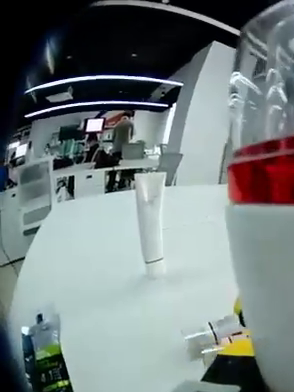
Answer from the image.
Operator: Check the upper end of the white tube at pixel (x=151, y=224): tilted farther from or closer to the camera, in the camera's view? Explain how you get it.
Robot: Ends: upper (x=154, y=171); lower (x=155, y=277)
Axis, lower to upper (right, down, forward): (0.03, -0.98, -0.18)
Result: Closer.
